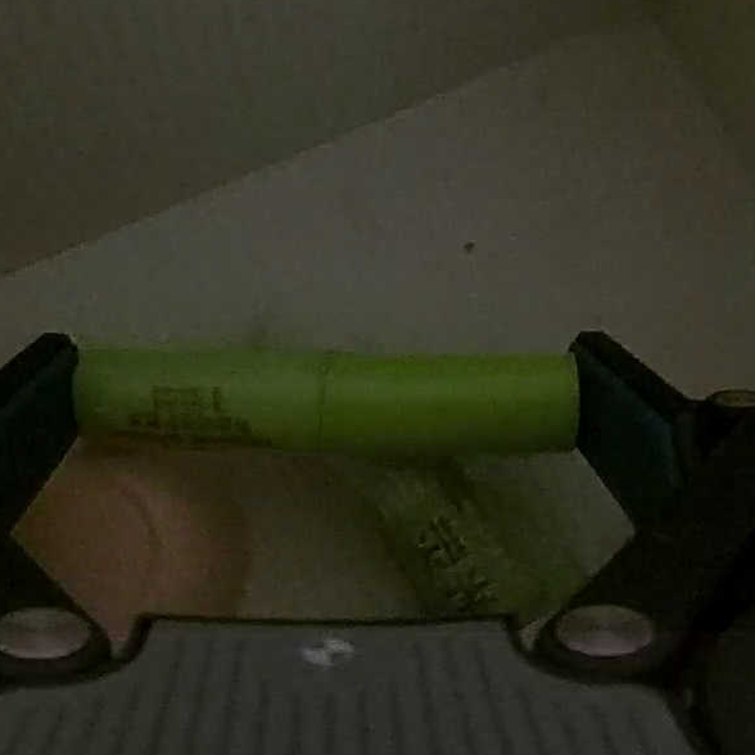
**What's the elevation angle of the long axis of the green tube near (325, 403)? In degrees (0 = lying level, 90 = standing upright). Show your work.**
Ends: right (577, 407); left (74, 385)
Axis, left to right (right, down, forward): (1.00, 0.03, -0.04)
Up: (0.03, -0.20, -0.98)
Result: 4 degrees

